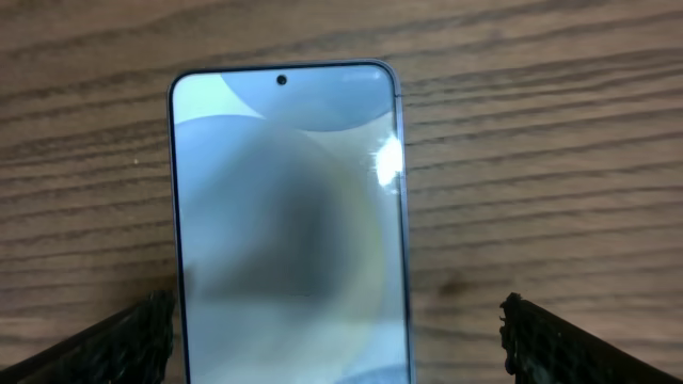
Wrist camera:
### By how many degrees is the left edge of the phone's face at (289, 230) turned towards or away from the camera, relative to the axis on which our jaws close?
2 degrees towards

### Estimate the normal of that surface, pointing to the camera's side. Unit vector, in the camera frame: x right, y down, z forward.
[0.04, 0.01, -1.00]

